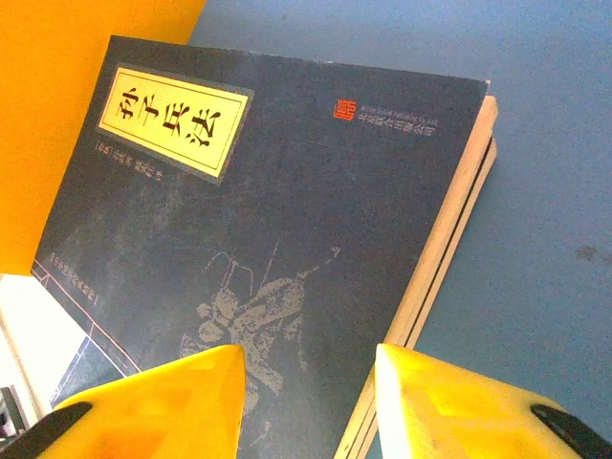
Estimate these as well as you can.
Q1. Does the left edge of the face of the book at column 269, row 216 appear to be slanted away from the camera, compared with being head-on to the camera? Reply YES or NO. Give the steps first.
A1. Normal (right, down, forward): (-0.53, -0.15, -0.84)
Result: YES

